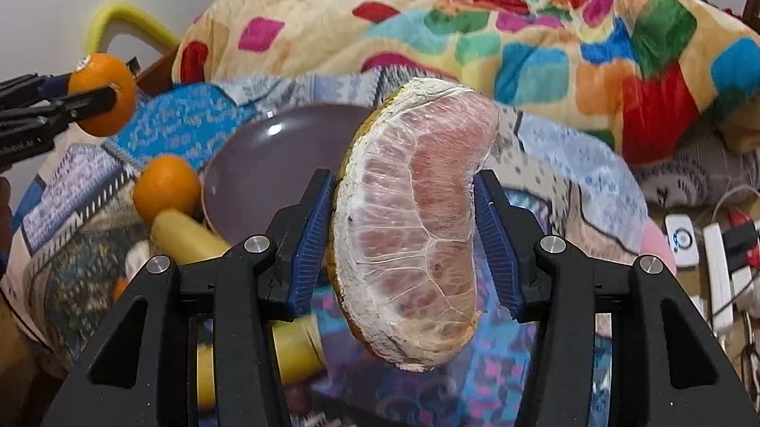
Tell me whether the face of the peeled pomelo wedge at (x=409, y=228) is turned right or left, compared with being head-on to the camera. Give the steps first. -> Normal (right, down, forward): x=0.22, y=-0.27, z=-0.94
Result: right
